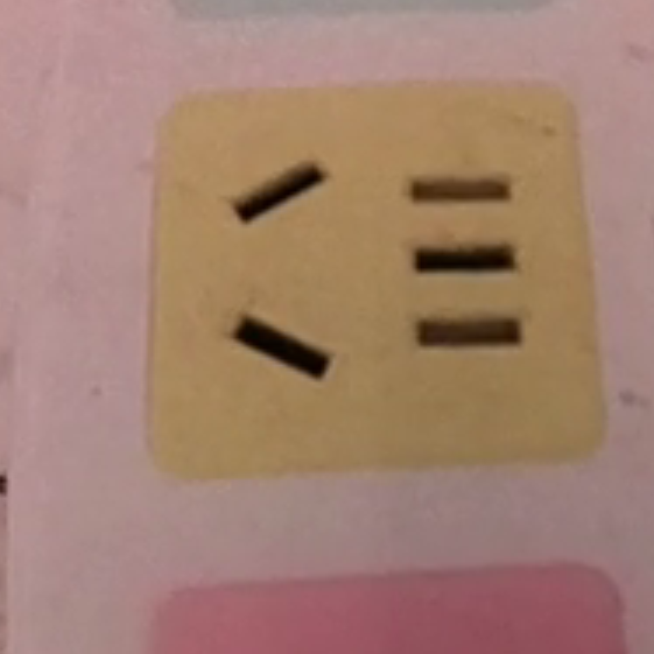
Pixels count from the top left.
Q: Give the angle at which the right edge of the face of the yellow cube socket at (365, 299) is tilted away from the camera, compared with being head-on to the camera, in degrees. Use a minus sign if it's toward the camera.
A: -2
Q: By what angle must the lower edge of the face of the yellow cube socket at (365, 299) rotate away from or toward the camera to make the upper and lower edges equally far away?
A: turn it 26 deg away from the camera
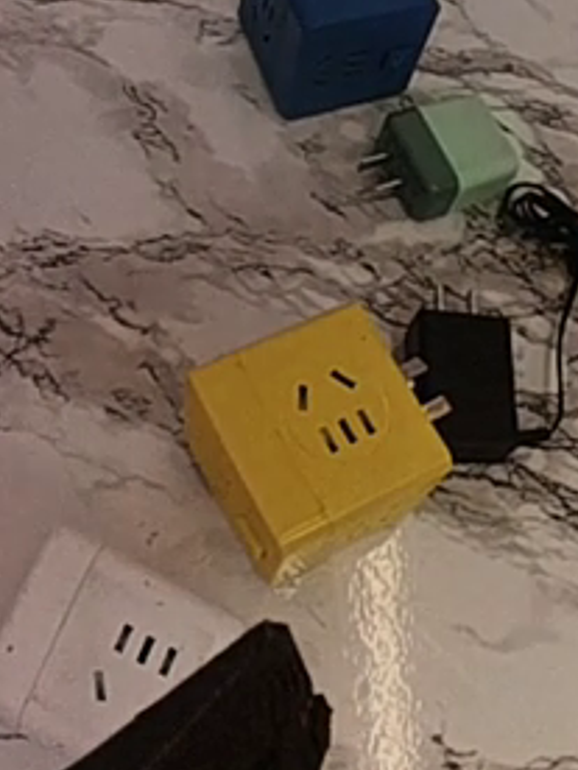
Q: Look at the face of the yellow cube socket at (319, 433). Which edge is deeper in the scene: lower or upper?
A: upper
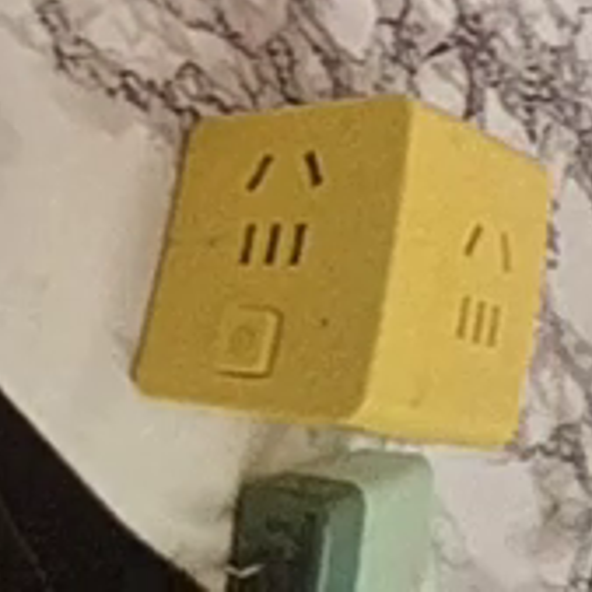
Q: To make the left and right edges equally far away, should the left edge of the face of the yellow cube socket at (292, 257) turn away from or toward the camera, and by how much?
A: turn it 38 deg toward the camera
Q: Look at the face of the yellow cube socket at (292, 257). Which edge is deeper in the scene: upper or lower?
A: upper
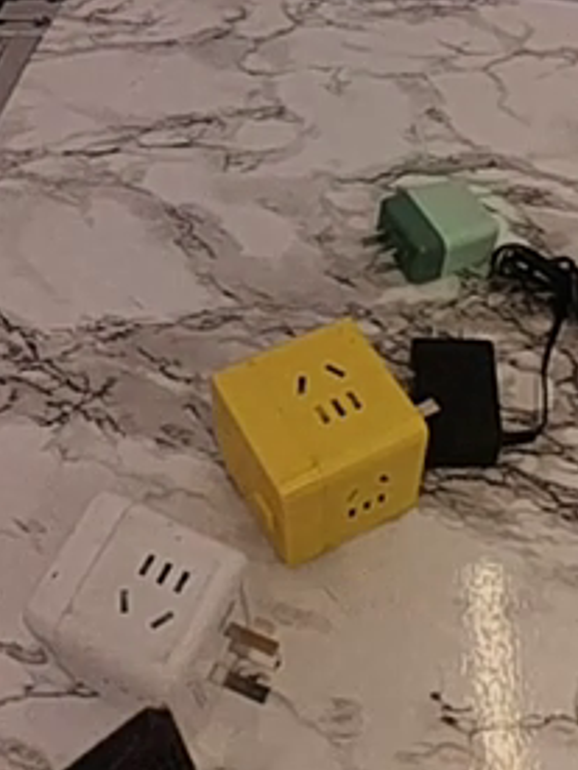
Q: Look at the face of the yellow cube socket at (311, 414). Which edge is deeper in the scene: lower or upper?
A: upper
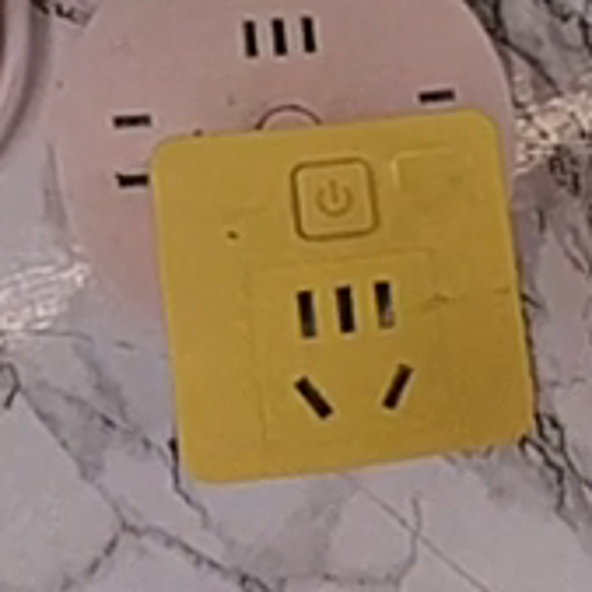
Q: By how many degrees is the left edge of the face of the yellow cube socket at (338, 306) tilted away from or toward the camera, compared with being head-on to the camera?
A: 7 deg toward
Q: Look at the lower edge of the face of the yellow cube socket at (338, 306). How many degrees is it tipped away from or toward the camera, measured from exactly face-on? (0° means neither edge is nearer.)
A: 4 deg away
